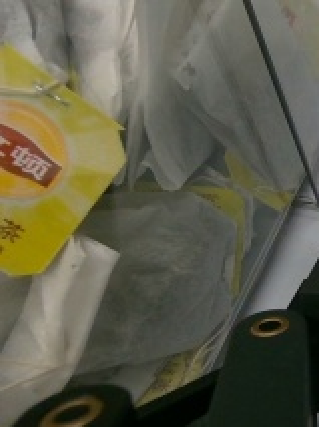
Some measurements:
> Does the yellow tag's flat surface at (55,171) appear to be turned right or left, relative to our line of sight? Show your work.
Normal (right, down, forward): (-0.35, 0.11, -0.93)
Result: left
